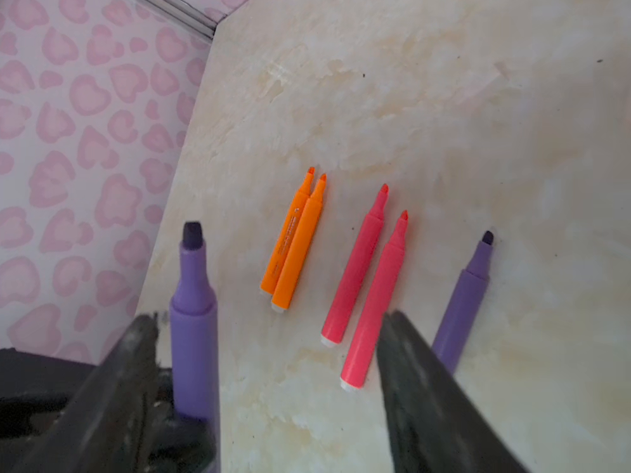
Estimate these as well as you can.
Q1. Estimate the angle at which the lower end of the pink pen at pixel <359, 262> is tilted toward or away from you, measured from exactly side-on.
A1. Away from me by 7 degrees

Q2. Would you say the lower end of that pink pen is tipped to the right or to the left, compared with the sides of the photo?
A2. To the left

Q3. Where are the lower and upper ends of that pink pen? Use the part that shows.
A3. <327, 346> and <387, 185>

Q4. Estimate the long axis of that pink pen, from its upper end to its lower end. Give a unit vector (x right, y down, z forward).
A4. (-0.40, 0.91, 0.11)

